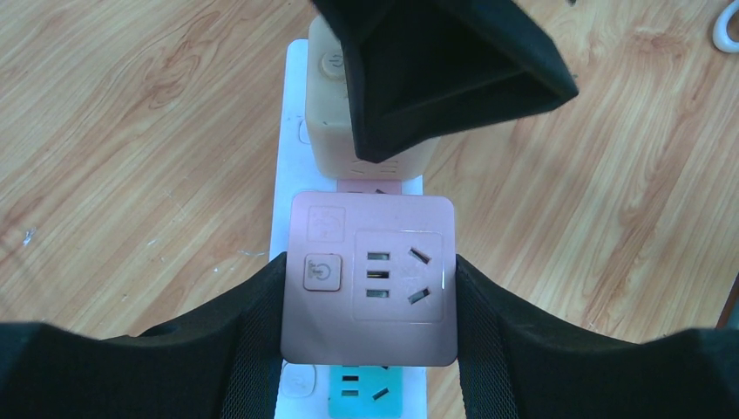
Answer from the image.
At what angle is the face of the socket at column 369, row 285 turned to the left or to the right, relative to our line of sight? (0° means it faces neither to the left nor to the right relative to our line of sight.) right by 1 degree
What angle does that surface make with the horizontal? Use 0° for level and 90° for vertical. 2 degrees
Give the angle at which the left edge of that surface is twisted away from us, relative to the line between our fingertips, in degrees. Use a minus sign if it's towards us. -2
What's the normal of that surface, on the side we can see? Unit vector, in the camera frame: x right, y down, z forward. [0.02, -0.27, -0.96]
